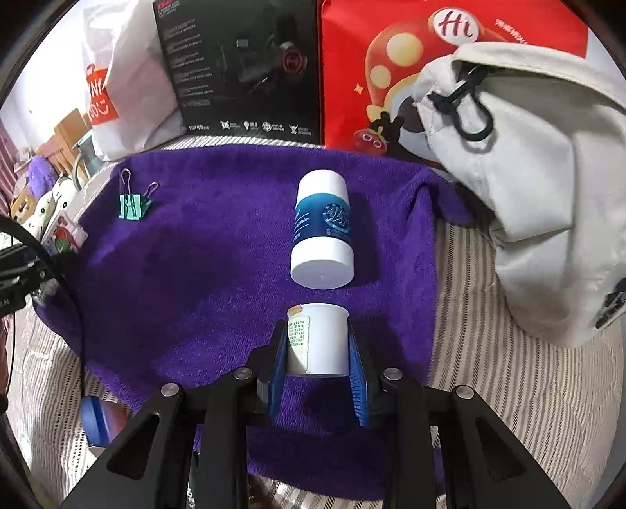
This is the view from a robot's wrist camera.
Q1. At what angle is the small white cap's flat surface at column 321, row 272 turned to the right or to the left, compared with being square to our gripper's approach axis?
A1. left by 4 degrees

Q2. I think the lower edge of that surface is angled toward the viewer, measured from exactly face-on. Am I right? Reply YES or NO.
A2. NO

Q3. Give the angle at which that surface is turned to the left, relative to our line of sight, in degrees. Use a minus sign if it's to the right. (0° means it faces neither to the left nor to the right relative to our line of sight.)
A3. 4

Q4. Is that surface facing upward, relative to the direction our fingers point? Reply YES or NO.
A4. NO

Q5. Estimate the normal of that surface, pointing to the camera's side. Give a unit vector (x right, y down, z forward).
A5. [-0.06, 0.79, -0.61]

